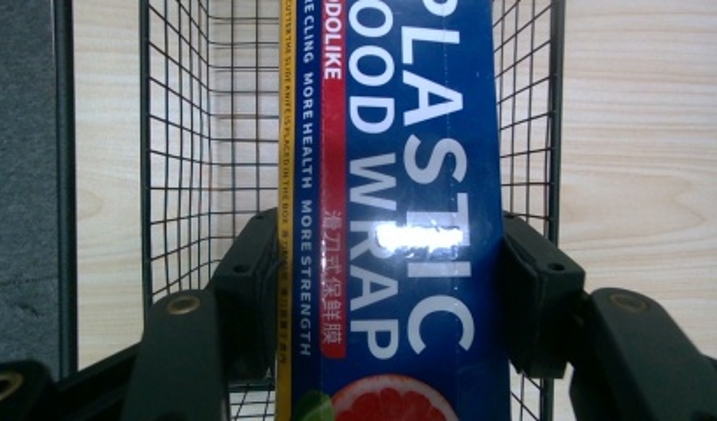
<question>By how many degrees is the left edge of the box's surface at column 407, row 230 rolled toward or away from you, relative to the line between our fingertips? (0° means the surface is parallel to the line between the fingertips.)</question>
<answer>Toward me by 7 degrees.</answer>
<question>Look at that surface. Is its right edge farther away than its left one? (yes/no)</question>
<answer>Yes.</answer>
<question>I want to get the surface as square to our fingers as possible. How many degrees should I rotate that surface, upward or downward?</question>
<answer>Turn it downward by 27 degrees.</answer>
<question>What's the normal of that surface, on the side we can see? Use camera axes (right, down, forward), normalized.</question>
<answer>[0.16, -0.17, -0.97]</answer>
